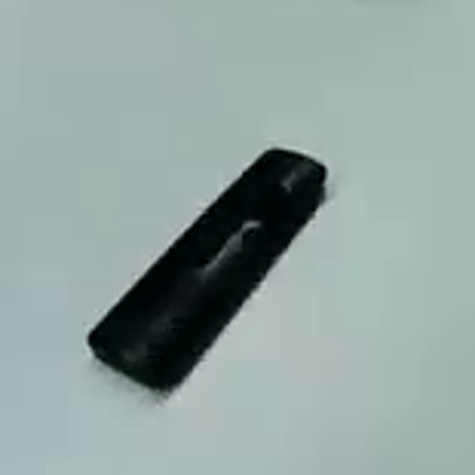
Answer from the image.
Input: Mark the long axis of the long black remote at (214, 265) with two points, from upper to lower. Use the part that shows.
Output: (309, 154) and (119, 376)
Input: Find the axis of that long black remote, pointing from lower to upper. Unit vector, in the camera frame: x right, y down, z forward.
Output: x=0.53, y=-0.61, z=0.59
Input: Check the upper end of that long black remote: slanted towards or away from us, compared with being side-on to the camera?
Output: away from us
